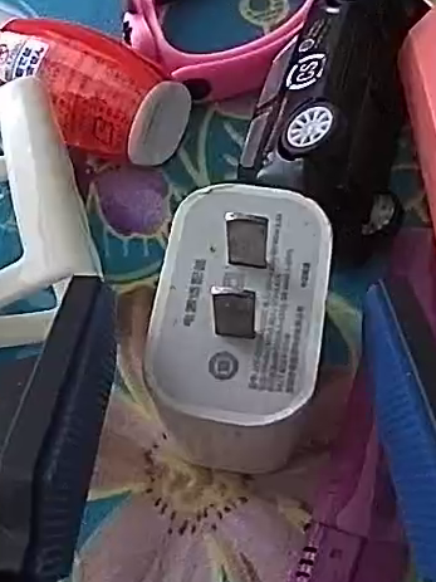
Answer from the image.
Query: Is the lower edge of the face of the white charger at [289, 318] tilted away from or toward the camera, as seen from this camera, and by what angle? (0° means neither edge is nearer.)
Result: toward the camera by 21°
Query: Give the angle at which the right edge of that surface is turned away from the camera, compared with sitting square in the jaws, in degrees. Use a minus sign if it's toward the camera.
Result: 0
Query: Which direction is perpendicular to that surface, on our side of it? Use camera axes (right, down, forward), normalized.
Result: x=-0.02, y=-0.40, z=-0.92
